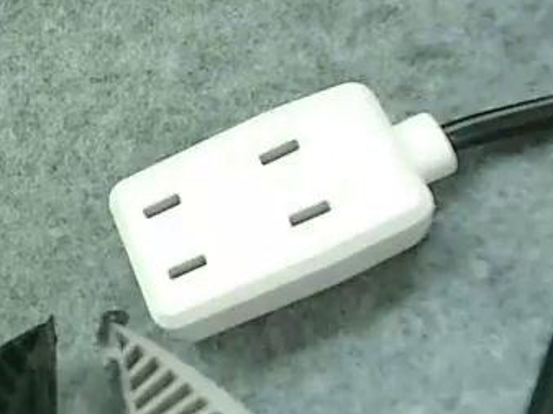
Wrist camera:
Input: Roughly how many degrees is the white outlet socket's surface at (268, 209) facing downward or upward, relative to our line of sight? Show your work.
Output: Normal (right, down, forward): x=-0.08, y=-0.35, z=-0.93
Result: up by 20 degrees
